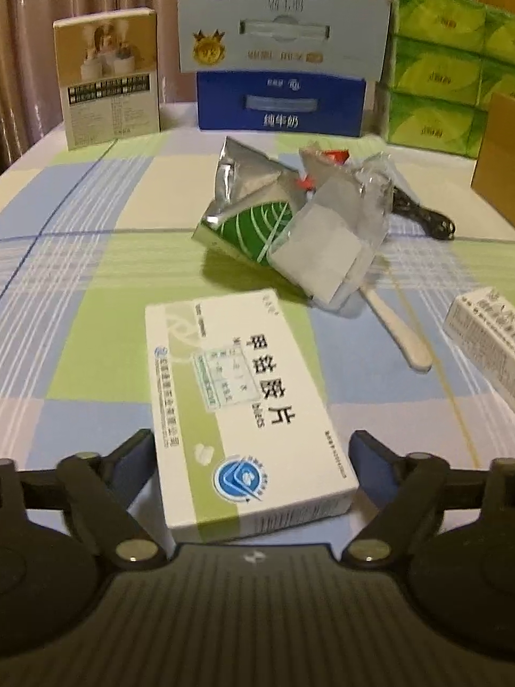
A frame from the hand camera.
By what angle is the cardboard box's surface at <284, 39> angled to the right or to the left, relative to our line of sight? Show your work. Normal (right, down, forward): [0.03, 0.74, -0.67]
Result: Right by 5°
